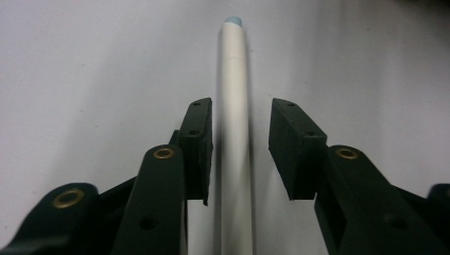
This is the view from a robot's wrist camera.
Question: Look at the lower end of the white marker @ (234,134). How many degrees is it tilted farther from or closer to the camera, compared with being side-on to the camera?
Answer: 20 degrees closer

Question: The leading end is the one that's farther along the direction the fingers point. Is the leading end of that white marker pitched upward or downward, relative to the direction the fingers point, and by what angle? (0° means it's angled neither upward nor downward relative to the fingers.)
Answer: 55 degrees up

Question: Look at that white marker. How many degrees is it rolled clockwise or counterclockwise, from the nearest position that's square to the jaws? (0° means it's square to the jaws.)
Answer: 1 degree CCW

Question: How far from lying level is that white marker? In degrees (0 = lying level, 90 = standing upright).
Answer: 1 degree

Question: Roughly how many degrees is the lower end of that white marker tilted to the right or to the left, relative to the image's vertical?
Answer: 2 degrees right

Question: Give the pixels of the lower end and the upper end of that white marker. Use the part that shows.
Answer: (238,254) and (230,17)

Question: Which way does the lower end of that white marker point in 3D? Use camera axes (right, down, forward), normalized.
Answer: (0.02, 0.95, -0.31)

